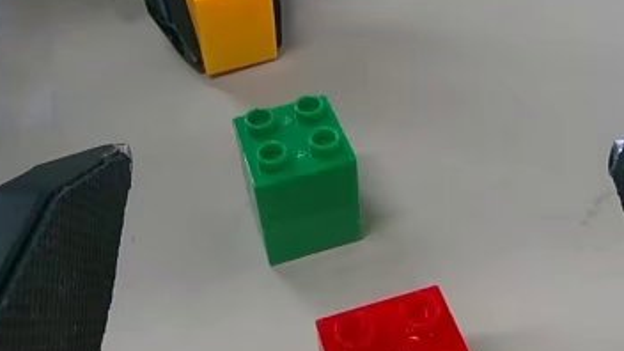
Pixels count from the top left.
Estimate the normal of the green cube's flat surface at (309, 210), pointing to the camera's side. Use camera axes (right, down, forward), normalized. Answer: [0.27, 0.70, -0.66]
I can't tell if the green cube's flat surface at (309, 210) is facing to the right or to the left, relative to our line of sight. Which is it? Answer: right
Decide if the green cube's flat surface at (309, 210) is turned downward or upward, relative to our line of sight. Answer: down
